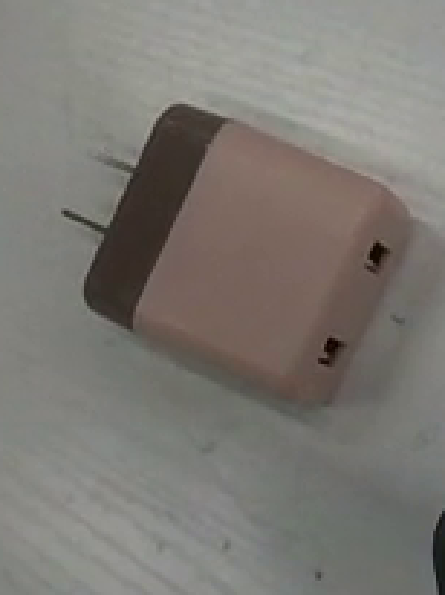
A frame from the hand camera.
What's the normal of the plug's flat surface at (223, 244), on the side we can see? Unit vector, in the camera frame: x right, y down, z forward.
x=-0.32, y=-0.15, z=-0.94

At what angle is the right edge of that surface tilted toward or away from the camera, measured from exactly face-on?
toward by 19 degrees

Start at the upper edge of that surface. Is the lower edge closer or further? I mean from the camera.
closer

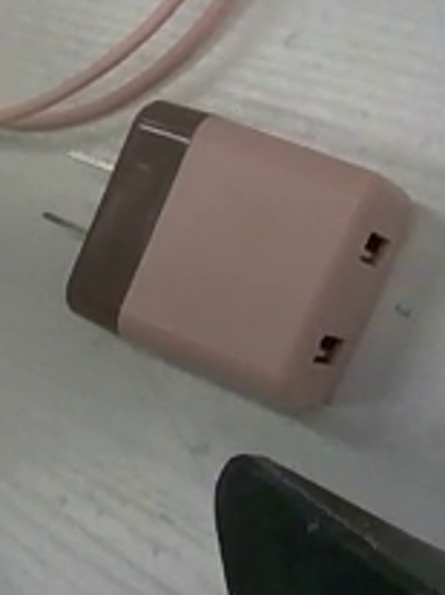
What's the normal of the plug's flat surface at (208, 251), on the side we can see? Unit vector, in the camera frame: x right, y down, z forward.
x=-0.34, y=-0.11, z=-0.94

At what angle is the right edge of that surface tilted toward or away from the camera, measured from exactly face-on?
toward by 21 degrees

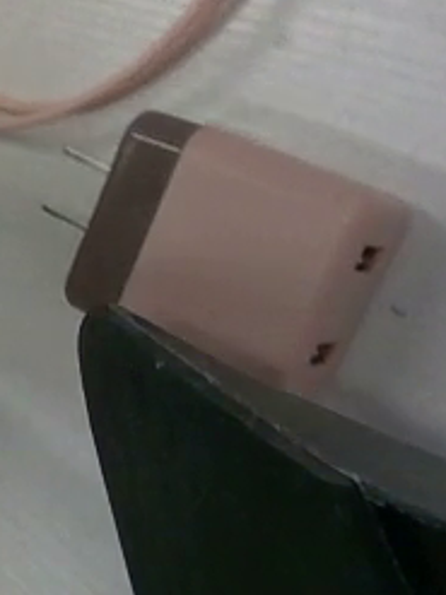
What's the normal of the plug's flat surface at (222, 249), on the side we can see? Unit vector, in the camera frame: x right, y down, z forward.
x=-0.33, y=0.02, z=-0.94

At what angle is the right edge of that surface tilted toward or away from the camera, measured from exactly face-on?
toward by 19 degrees

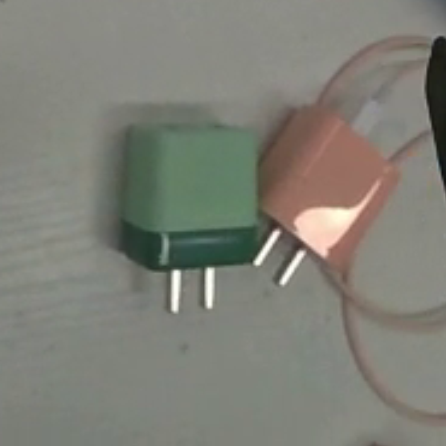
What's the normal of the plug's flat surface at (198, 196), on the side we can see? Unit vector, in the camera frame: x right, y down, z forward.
x=0.44, y=0.07, z=-0.89

